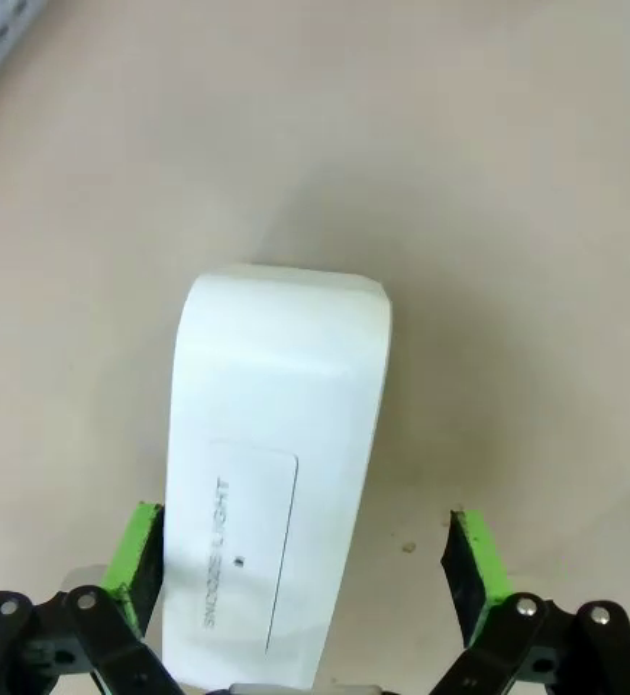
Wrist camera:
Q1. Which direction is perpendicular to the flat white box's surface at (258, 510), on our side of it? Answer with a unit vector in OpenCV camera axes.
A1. (-0.04, 0.22, -0.97)

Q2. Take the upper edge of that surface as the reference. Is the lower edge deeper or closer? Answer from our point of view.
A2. Deeper.

